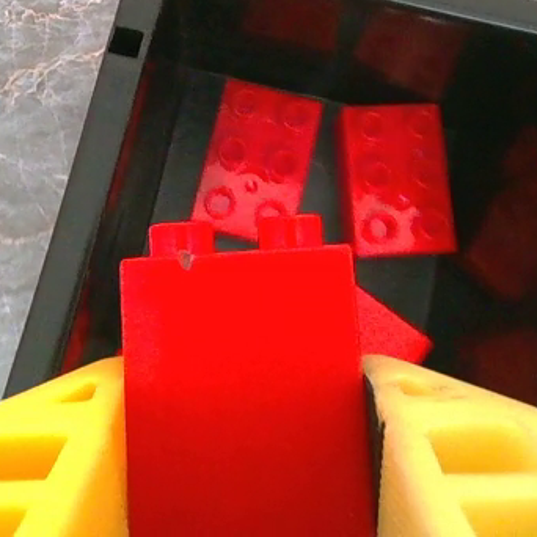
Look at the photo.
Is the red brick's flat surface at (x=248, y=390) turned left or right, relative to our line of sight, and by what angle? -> 1° right.
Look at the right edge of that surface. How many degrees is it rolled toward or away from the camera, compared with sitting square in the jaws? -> 3° away.
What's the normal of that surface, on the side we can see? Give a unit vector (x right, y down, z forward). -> x=0.05, y=-0.02, z=-1.00
